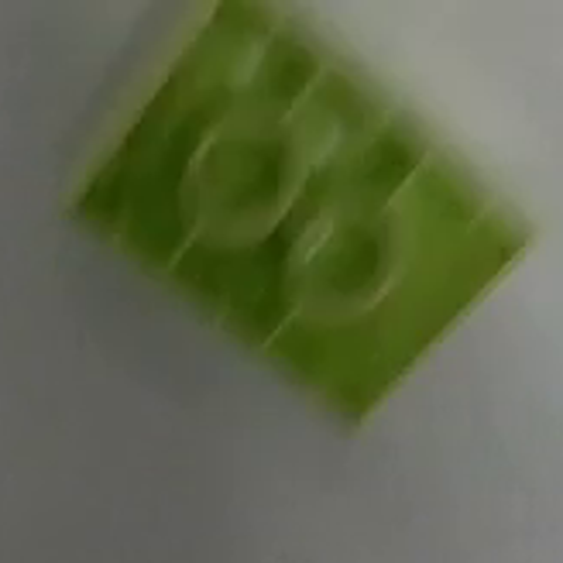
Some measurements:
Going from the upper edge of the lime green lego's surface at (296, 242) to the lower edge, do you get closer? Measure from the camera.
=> No
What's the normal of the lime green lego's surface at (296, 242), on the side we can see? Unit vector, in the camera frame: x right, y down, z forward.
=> (0.11, 0.23, -0.97)
